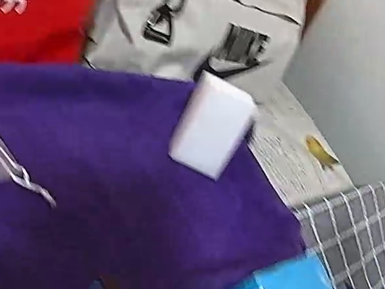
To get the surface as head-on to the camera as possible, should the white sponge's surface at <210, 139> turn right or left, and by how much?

turn it 3 degrees left

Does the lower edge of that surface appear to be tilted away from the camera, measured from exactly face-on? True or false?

true

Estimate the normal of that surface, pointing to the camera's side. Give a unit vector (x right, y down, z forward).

x=0.00, y=0.59, z=-0.81

